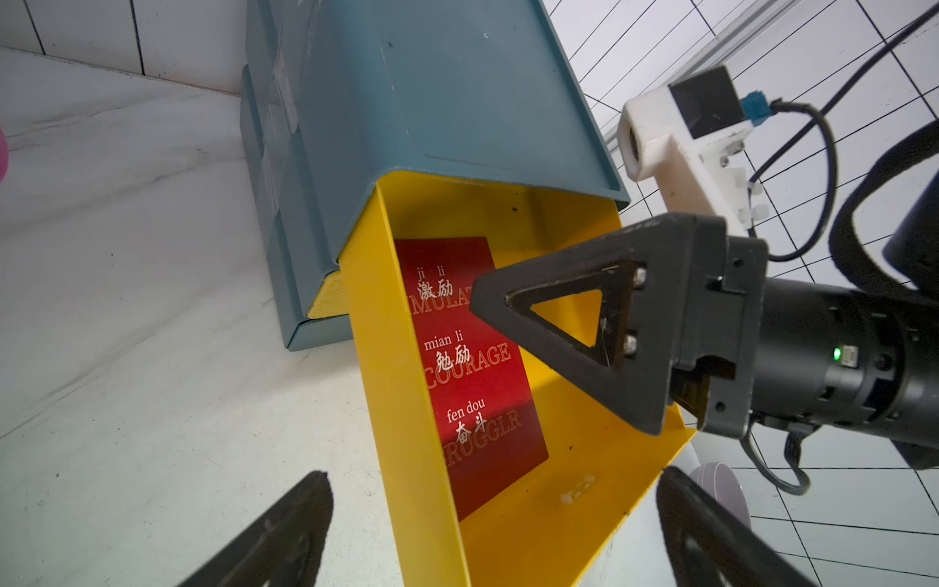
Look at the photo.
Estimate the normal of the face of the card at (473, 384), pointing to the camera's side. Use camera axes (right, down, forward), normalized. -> x=0.62, y=-0.26, z=-0.74
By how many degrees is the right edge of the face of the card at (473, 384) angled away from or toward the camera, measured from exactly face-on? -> Away from the camera by 39 deg
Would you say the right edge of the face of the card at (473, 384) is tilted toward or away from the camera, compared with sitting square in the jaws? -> Away from the camera
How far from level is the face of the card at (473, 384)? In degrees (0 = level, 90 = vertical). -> 7 deg
